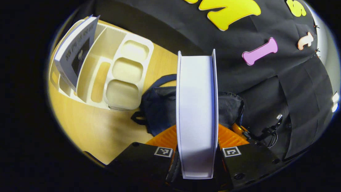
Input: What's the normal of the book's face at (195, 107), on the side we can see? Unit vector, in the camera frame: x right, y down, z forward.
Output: (-0.24, -0.09, -0.97)
